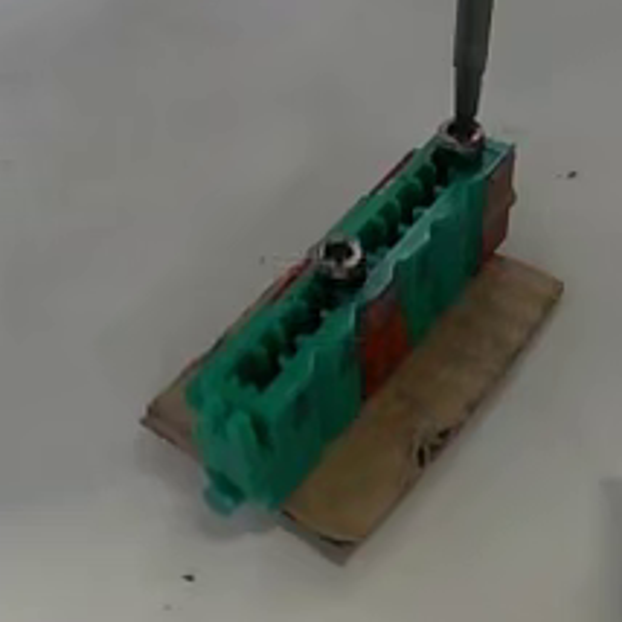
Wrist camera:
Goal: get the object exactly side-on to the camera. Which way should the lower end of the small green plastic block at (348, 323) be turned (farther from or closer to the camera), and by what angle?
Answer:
turn it farther from the camera by 31 deg
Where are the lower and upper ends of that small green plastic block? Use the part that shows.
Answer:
(199, 495) and (504, 142)
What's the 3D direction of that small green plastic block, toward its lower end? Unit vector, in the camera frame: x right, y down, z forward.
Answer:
[-0.58, 0.66, -0.48]
